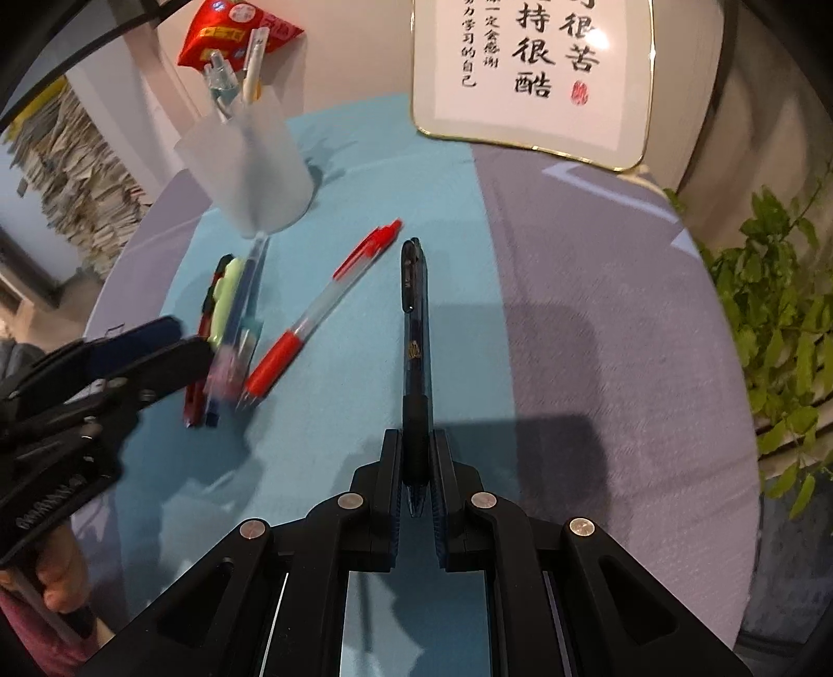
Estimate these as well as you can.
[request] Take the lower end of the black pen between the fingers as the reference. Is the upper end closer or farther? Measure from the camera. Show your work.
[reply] Ends: upper (415, 238); lower (417, 516)
Axis, lower to upper (right, down, forward): [-0.01, -0.87, 0.49]
Result: farther
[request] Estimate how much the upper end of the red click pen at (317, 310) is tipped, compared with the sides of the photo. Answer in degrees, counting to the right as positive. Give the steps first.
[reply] Ends: upper (399, 219); lower (244, 407)
Result: 39
